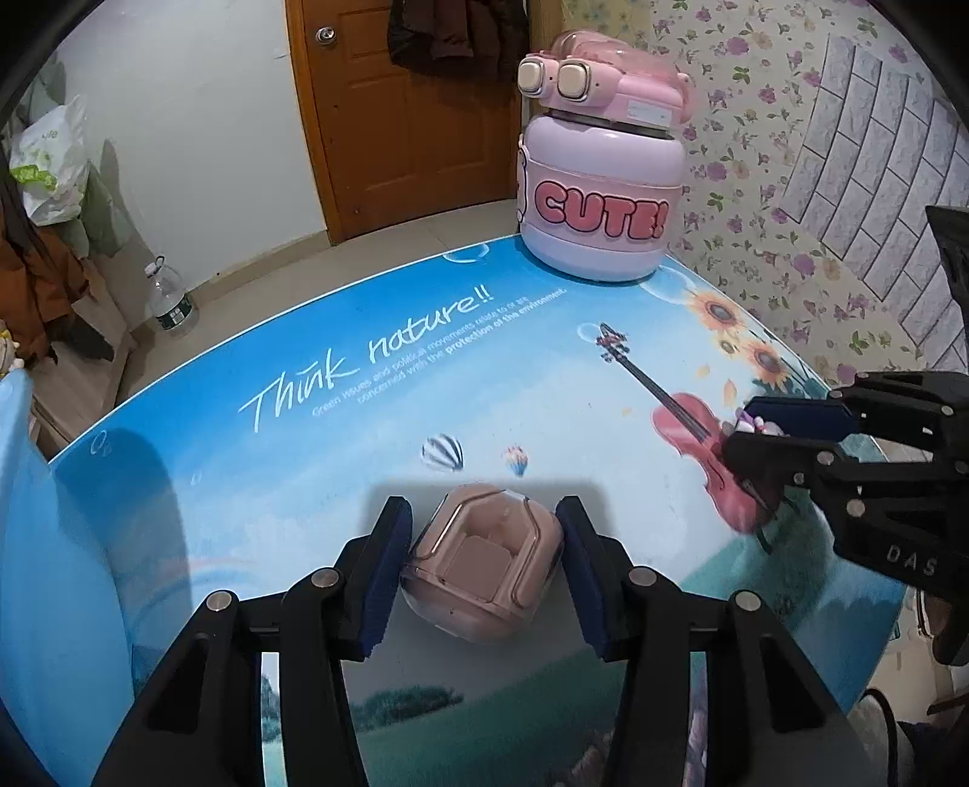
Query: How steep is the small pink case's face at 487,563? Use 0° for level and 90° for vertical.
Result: 4°
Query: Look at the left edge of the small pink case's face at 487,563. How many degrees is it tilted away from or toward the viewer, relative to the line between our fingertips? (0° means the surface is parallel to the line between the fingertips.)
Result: toward by 2°
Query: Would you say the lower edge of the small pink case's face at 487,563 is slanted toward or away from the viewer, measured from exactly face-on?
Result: toward
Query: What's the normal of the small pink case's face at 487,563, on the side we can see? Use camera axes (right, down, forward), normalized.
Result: (0.05, -0.66, -0.75)
